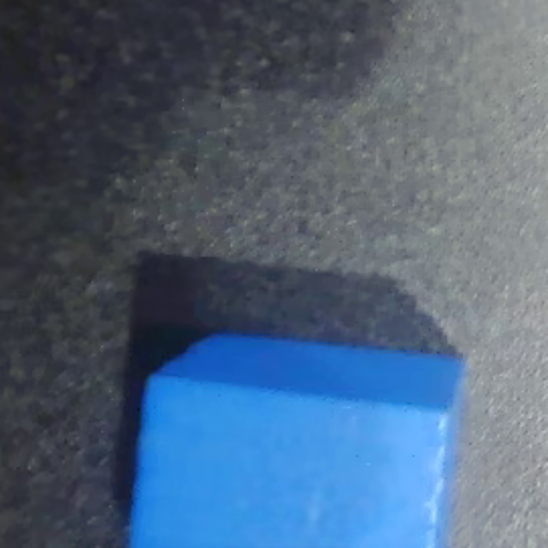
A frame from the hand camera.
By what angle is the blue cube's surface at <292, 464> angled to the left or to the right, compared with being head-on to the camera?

To the left by 8°

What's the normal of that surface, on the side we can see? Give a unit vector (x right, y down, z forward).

x=-0.16, y=-0.02, z=-0.99

